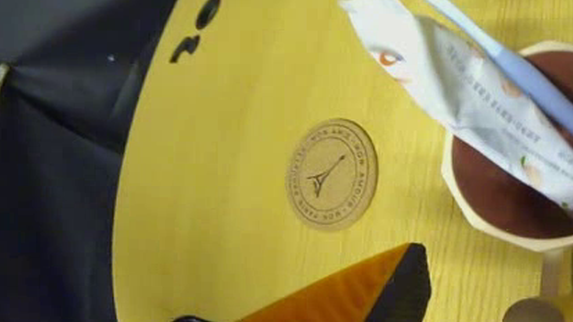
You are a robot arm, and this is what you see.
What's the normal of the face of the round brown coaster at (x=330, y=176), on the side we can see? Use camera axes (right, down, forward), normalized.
x=-0.75, y=-0.20, z=-0.63
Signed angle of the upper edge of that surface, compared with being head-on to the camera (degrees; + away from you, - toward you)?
13
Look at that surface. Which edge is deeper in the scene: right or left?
the left edge
